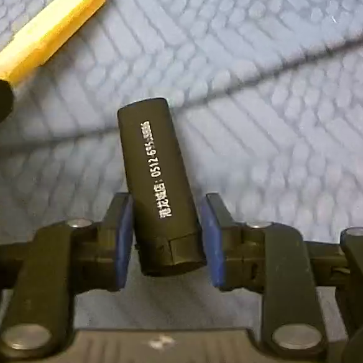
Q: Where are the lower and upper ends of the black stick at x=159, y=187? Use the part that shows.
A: x=175, y=275 and x=144, y=99
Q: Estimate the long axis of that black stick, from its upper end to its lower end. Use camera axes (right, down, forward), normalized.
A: (0.18, 0.87, -0.47)
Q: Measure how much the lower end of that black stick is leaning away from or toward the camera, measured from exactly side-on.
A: toward the camera by 29°
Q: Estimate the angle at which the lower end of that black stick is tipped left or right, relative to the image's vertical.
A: right by 10°
